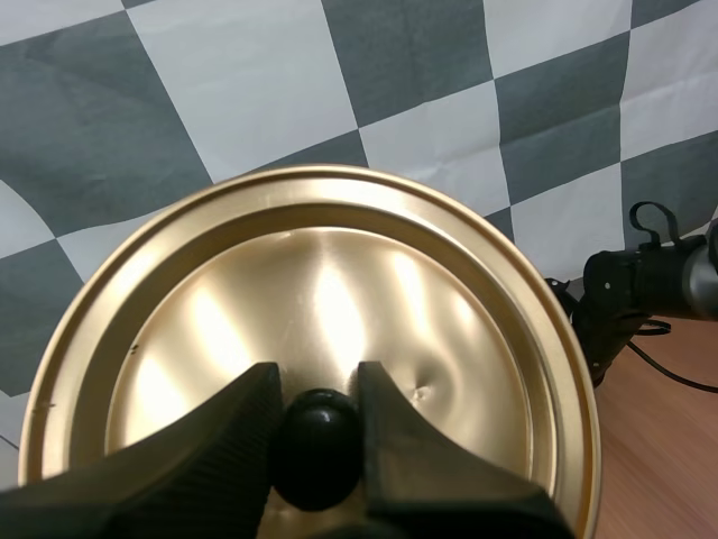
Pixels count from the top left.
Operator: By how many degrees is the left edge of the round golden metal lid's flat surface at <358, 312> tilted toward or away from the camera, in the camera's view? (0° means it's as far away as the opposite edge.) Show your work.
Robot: Normal (right, down, forward): (0.02, -0.14, -0.99)
Result: Toward by 1 deg.
